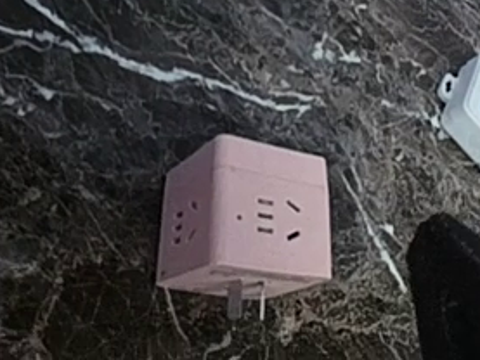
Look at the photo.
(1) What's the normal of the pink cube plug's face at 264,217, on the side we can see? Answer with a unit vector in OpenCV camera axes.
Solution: x=0.51, y=-0.30, z=-0.81
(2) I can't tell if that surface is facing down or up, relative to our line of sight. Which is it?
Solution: Up
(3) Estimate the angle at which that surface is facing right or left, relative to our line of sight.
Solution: 34° right
